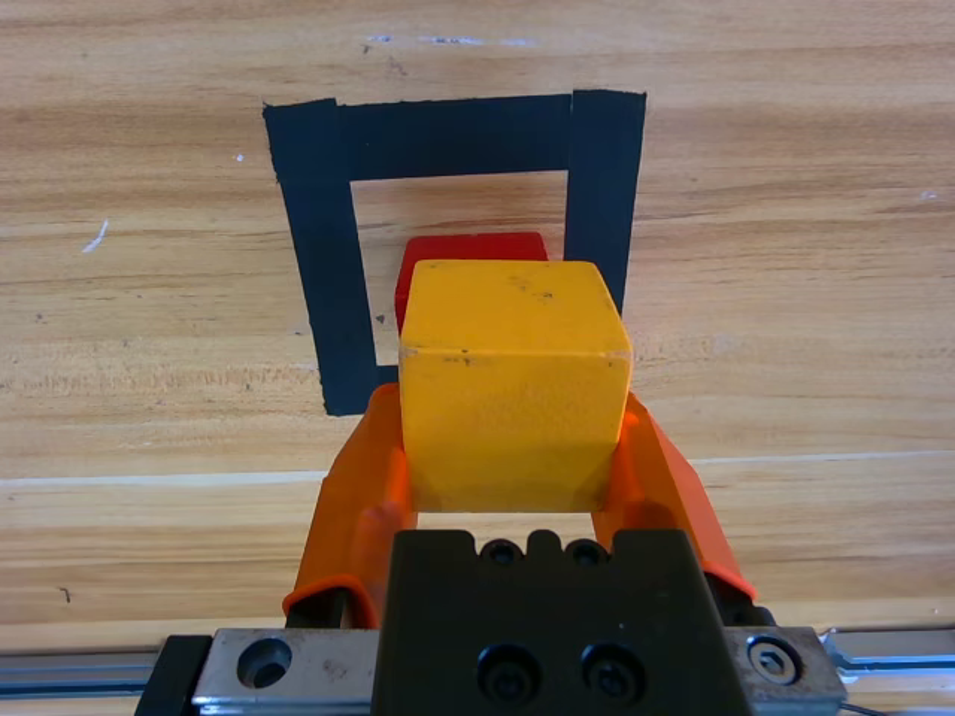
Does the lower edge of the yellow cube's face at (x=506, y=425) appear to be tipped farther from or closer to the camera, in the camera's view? Farther from the camera.
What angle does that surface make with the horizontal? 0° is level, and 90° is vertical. 3°.
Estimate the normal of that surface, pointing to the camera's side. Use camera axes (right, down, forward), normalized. [0.01, 0.48, -0.88]
